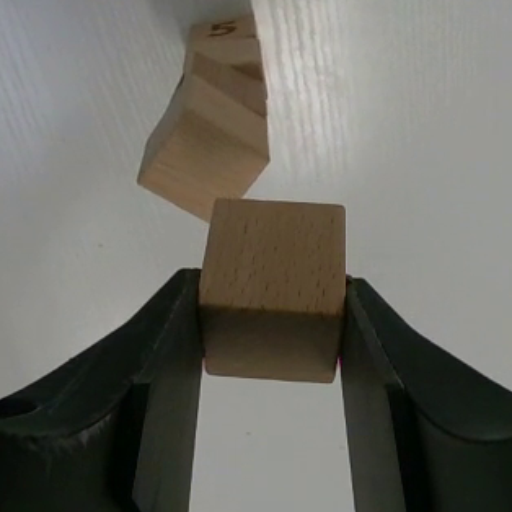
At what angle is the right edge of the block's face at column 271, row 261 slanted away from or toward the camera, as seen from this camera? Away by 2°.
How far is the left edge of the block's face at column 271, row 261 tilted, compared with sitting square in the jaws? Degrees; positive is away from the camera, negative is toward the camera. -2
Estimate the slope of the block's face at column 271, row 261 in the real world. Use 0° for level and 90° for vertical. 69°.
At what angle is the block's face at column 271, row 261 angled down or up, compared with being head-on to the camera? Up by 32°.
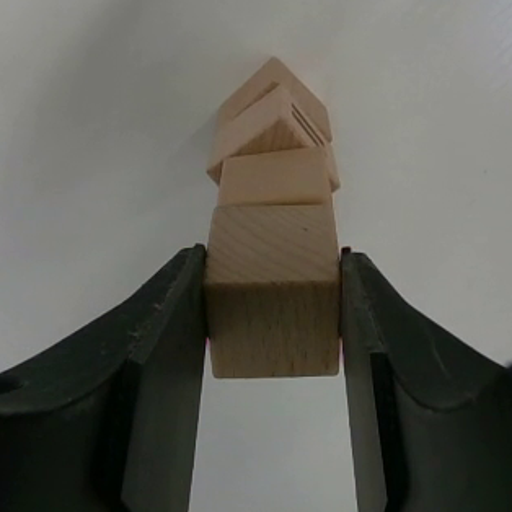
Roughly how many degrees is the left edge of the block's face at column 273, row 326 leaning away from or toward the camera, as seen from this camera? Away by 3°.
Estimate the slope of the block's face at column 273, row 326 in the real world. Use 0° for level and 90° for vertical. 3°.
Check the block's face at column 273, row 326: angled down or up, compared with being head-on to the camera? Down.
